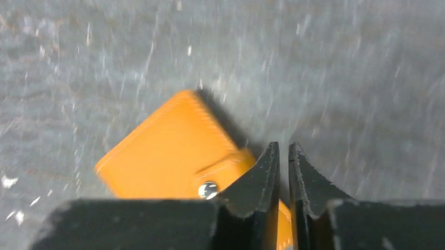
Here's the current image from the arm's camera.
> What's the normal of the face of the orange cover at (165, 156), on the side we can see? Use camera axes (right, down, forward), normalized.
(-0.42, 0.08, -0.90)
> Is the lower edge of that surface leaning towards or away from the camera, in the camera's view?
away from the camera
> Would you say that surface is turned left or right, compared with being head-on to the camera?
left
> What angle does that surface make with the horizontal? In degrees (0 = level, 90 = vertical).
6 deg
